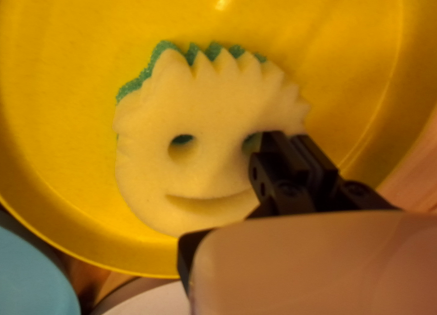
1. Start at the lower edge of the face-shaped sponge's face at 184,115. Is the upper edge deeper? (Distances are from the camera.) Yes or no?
No.
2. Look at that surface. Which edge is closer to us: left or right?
Left.
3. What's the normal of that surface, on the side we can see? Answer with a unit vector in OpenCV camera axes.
(0.29, 0.44, -0.85)
